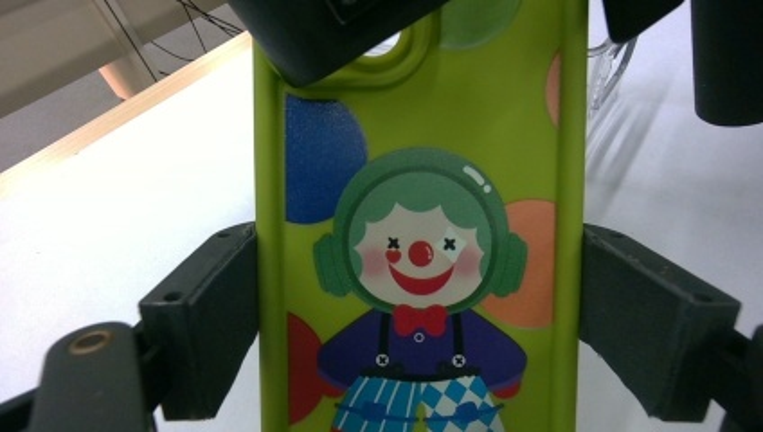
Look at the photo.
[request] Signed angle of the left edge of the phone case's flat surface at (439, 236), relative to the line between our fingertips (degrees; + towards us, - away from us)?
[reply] -1
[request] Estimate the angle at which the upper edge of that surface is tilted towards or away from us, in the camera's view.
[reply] 7 deg towards
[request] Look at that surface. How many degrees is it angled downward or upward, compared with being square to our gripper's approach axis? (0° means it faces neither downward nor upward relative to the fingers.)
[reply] 14 deg up
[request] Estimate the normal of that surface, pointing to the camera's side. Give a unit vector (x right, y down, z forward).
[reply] [-0.01, 0.07, -1.00]
